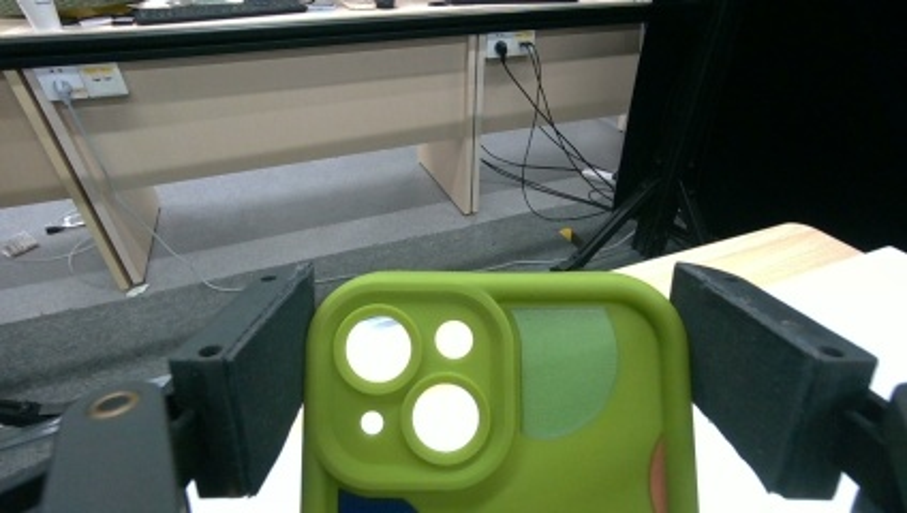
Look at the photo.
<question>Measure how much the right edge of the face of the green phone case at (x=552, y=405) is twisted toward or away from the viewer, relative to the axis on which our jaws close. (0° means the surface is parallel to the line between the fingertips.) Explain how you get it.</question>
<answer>Normal (right, down, forward): (0.04, -0.07, -1.00)
Line between the fingertips: (1.00, 0.00, 0.00)
Result: Away by 2°.</answer>
